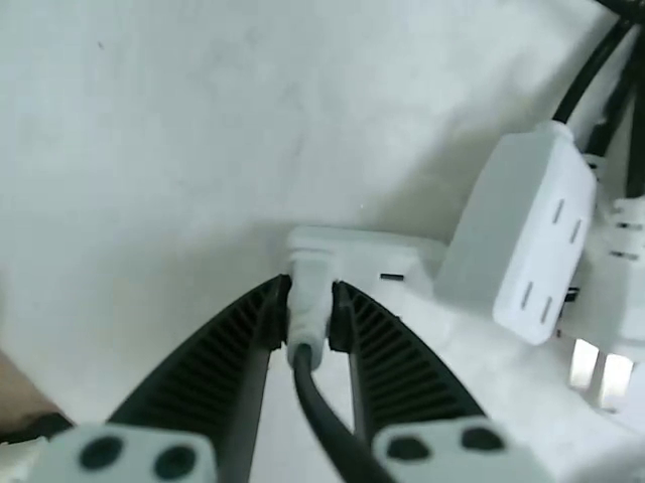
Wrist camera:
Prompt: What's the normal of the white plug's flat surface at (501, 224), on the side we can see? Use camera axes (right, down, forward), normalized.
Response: x=-0.66, y=-0.18, z=-0.73

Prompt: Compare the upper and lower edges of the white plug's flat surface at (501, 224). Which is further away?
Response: upper

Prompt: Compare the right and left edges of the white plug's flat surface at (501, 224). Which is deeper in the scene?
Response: left

